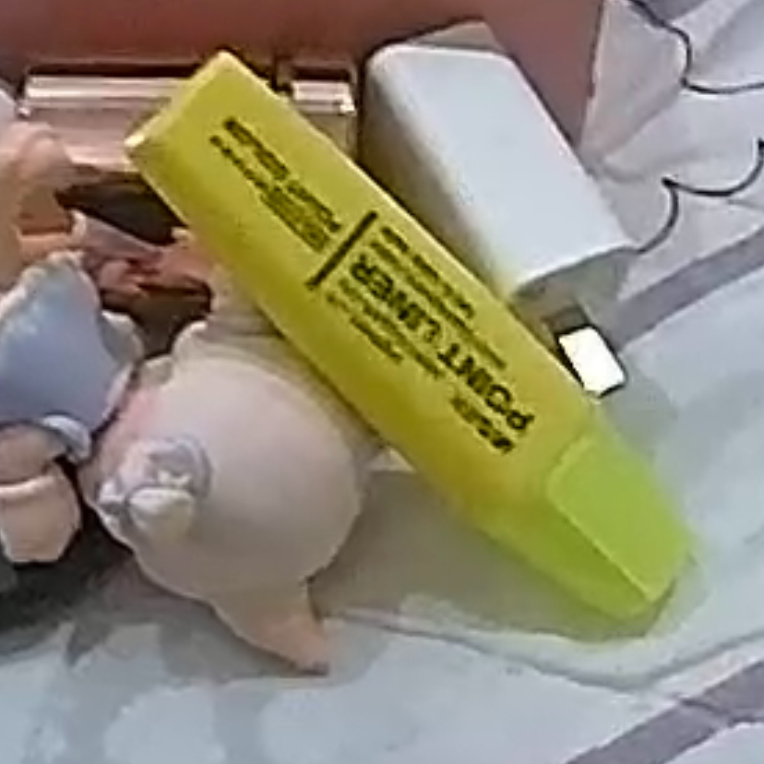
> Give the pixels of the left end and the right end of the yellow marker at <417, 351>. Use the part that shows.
<163, 104> and <671, 596>
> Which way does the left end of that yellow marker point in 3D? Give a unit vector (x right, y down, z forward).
x=-0.70, y=-0.68, z=-0.22
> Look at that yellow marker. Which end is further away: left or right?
right
